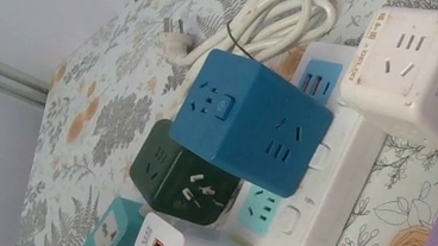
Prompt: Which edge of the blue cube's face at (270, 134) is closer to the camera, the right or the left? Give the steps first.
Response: Normal (right, down, forward): [0.43, 0.23, -0.87]
Result: left

